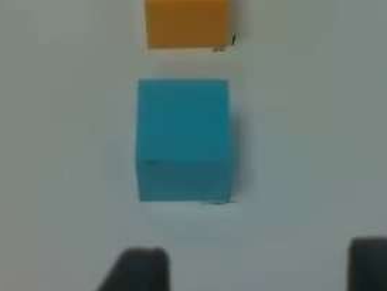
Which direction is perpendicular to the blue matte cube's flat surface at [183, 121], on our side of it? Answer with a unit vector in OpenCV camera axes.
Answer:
[0.01, -0.48, -0.88]
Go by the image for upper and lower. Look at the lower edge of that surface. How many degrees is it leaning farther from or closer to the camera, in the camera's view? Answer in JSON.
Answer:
{"direction": "closer", "degrees": 30}
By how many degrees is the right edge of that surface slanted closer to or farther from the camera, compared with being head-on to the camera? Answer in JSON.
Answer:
{"direction": "none", "degrees": 0}
